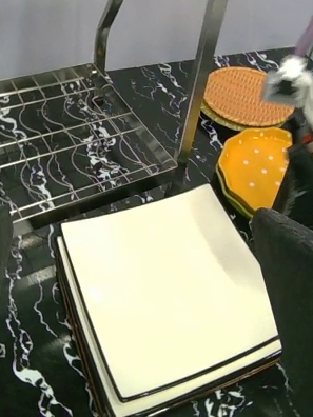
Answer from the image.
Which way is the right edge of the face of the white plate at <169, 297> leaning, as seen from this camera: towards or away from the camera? away
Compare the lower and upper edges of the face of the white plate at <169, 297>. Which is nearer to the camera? lower
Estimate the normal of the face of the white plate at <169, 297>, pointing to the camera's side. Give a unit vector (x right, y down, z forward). (0.13, -0.60, -0.79)
